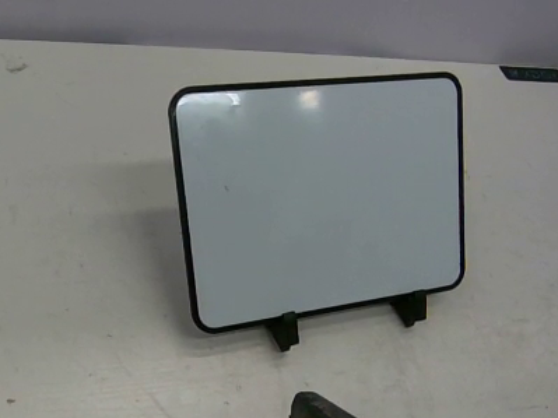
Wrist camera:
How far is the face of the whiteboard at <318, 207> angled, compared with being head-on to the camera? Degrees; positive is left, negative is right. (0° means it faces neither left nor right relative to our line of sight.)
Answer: -32
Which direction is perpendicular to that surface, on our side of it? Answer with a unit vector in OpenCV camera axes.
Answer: [0.47, -0.05, -0.88]
